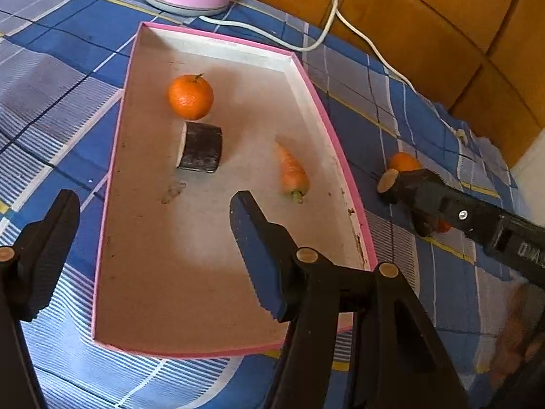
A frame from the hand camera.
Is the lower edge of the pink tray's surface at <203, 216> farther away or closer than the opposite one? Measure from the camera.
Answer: Closer
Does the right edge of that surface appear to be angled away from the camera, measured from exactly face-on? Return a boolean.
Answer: True
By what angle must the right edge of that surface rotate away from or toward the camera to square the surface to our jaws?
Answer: Turn it 8° toward the camera
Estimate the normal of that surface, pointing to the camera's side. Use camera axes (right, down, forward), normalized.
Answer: [0.45, -0.46, -0.76]
